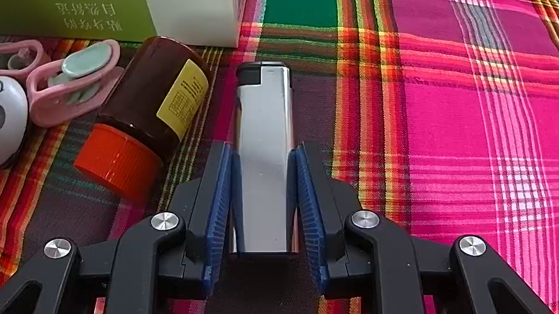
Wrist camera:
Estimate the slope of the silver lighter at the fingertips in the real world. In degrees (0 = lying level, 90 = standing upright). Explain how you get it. Ends: upper <264, 61>; lower <261, 255>
Axis, lower to upper (right, down, forward): x=-0.01, y=-0.92, z=0.38
Up: x=0.03, y=-0.40, z=-0.92
Result: 1°
